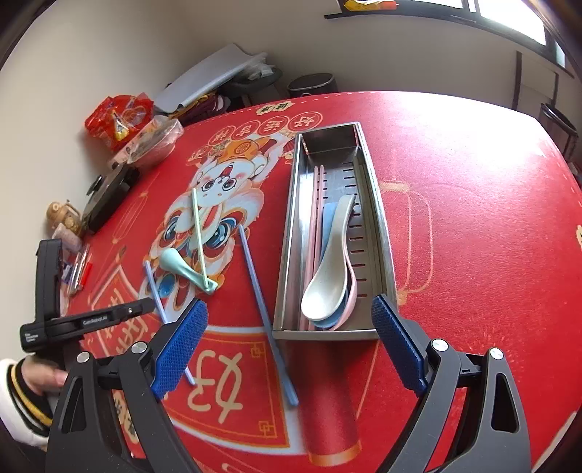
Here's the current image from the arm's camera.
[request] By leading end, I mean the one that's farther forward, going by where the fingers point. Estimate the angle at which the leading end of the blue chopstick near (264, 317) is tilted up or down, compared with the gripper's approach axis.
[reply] up by 36°
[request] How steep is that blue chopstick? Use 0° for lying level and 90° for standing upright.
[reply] 0°
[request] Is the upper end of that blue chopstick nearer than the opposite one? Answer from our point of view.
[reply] no
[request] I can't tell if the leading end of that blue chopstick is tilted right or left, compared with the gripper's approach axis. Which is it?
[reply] left
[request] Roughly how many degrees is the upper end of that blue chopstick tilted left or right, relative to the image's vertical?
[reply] left by 17°
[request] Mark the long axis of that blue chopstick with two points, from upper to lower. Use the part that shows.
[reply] (239, 224) and (294, 406)
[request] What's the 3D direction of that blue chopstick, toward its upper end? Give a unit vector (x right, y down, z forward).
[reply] x=-0.32, y=-0.72, z=0.61
